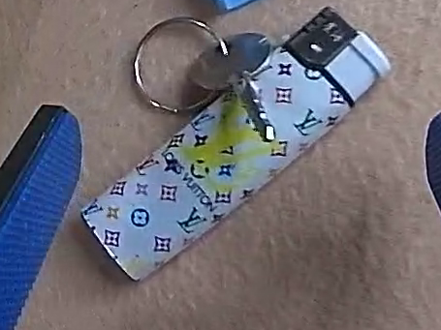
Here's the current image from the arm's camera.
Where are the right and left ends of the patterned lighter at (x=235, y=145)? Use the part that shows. (x=367, y=33) and (x=99, y=250)
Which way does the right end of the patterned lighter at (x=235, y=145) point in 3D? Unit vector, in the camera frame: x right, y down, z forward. [0.77, -0.63, -0.05]
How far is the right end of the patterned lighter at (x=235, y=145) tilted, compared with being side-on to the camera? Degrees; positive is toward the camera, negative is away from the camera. 1
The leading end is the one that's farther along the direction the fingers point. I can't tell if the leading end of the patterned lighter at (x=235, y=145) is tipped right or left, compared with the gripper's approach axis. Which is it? right
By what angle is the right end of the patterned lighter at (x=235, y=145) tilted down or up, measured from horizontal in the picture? up by 39 degrees
